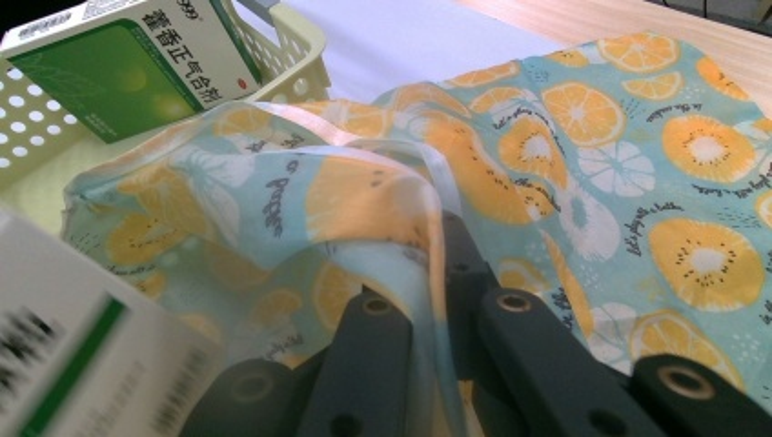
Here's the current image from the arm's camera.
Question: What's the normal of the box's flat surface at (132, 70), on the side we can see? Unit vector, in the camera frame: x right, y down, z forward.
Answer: [0.25, 0.81, -0.53]

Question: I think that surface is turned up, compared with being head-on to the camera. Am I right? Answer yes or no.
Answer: no

